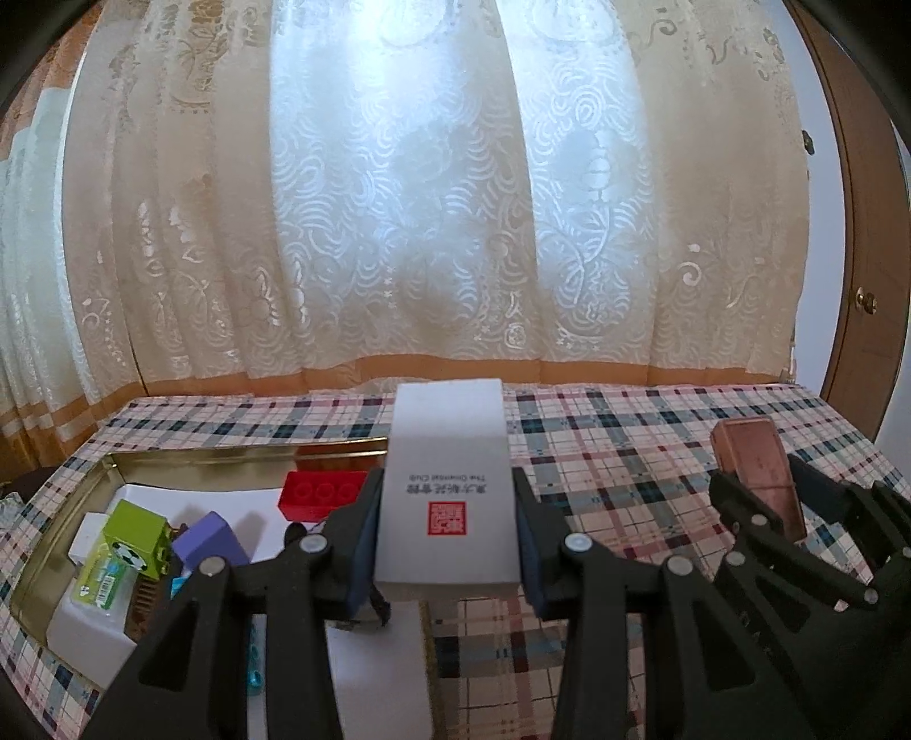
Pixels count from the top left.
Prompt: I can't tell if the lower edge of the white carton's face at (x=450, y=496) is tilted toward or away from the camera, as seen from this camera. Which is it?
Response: Toward the camera

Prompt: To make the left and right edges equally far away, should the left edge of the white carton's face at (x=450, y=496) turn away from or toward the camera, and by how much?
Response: Turn it 2° away from the camera

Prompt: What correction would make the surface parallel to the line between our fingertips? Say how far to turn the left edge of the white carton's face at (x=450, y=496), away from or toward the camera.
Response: 0°

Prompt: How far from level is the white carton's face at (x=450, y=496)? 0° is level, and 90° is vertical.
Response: 20°

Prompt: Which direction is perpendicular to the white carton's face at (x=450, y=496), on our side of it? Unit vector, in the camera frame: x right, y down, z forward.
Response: (0.04, -0.73, -0.68)

